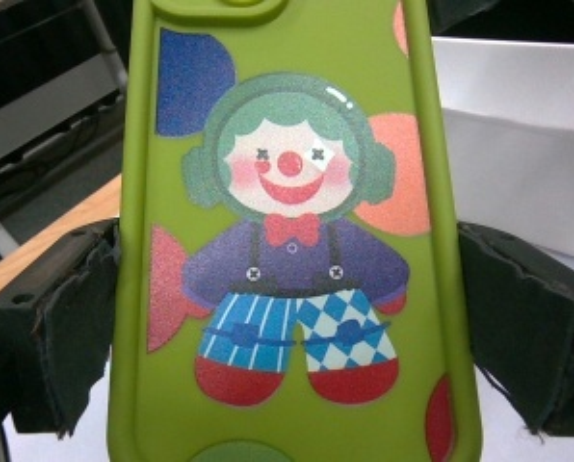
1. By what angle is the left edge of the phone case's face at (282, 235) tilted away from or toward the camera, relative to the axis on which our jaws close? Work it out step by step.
Normal (right, down, forward): (0.11, -0.23, -0.97)
Line between the fingertips: (1.00, 0.00, 0.10)
Result: 1 degree toward the camera
